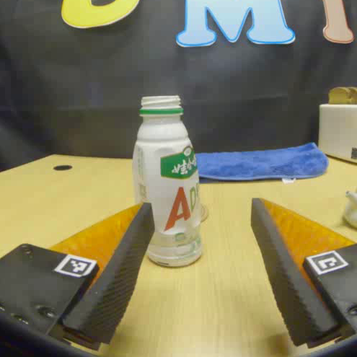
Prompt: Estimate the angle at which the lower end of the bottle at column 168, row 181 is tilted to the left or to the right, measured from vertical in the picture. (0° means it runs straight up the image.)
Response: To the right by 8°.

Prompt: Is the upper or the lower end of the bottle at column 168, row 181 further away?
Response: The lower end.

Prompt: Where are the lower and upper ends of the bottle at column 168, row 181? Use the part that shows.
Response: column 183, row 265 and column 158, row 96

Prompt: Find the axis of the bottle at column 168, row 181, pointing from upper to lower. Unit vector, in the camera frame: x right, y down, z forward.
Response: (0.10, 0.94, 0.32)

